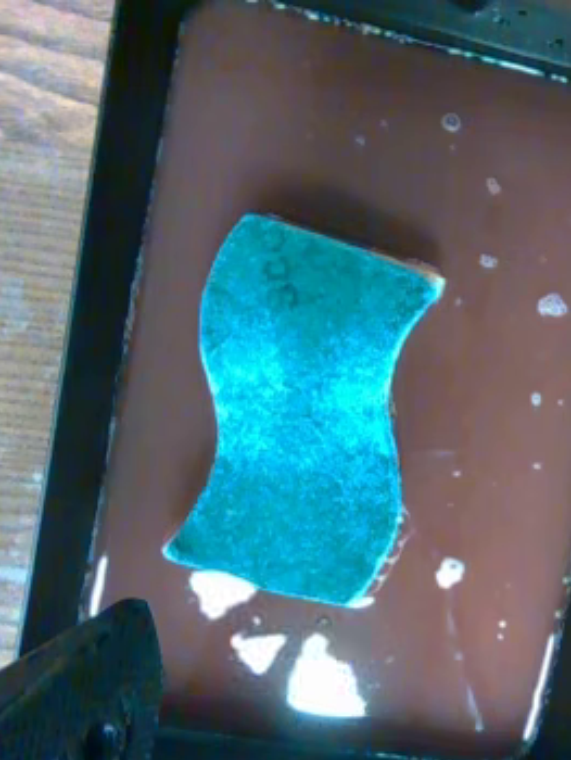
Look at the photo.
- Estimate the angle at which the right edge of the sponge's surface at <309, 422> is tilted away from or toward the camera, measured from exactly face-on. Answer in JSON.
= {"direction": "toward", "degrees": 2}
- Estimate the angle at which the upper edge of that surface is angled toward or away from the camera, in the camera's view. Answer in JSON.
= {"direction": "toward", "degrees": 12}
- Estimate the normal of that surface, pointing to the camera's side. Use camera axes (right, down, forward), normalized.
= x=-0.06, y=0.14, z=-0.99
